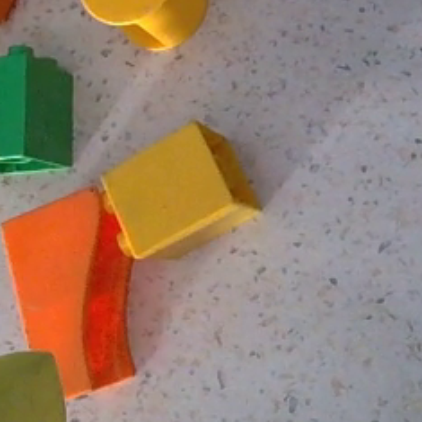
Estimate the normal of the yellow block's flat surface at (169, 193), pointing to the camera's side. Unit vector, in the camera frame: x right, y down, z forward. [-0.34, -0.10, -0.94]
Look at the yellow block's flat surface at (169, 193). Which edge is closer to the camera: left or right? The right edge.
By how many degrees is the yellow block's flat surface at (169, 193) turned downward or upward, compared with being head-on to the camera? 8° upward.
